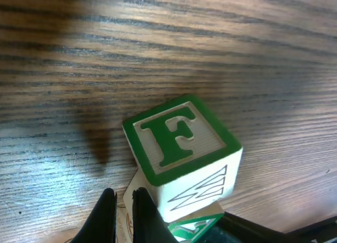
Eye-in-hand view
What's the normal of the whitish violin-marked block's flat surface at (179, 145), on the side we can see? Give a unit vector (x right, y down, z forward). x=-0.02, y=-0.55, z=-0.83
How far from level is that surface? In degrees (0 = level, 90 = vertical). 80 degrees.
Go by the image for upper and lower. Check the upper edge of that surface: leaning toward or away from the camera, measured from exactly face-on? Away from the camera.
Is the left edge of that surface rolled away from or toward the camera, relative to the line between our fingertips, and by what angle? 11 degrees away from the camera.
